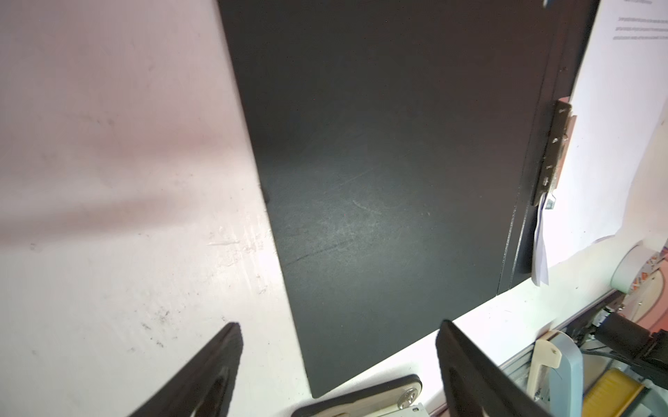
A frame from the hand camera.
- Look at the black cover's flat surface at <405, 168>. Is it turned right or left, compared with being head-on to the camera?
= right
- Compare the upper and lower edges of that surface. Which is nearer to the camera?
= the upper edge
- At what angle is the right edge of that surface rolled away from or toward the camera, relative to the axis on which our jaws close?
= 22° away from the camera
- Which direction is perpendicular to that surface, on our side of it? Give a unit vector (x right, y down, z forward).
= x=0.39, y=0.35, z=-0.85
